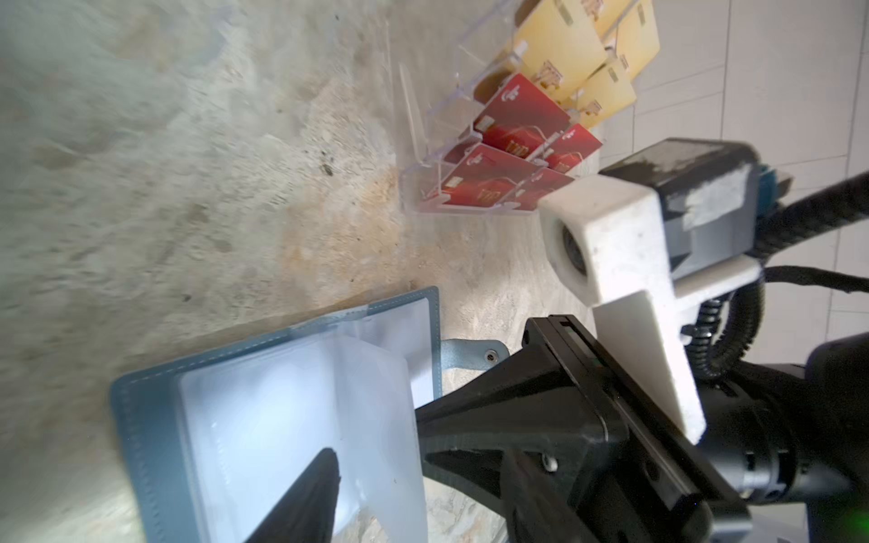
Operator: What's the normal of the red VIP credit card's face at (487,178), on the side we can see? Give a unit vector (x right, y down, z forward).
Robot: (0.47, 0.83, -0.30)
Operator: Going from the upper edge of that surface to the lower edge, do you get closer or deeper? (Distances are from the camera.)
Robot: deeper
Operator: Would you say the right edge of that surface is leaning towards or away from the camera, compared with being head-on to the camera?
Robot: away
